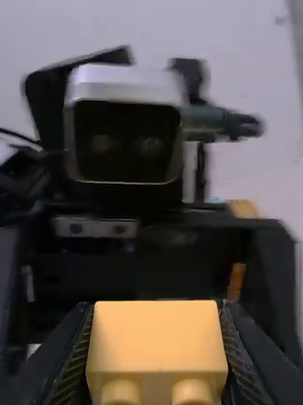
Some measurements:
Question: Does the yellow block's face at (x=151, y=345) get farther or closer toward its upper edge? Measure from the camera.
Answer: farther

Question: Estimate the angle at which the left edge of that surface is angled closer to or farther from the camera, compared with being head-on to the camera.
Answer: 0 degrees

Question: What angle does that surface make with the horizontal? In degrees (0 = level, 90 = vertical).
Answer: 23 degrees

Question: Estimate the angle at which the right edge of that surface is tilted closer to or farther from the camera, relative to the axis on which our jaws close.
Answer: 1 degree farther

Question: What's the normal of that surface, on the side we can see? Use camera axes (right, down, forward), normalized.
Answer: [-0.01, -0.74, -0.68]

